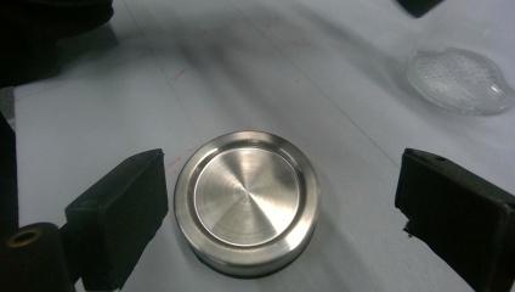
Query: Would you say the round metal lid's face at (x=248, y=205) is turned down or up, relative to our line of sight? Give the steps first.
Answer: Normal (right, down, forward): (-0.05, -0.54, -0.84)
Result: Up
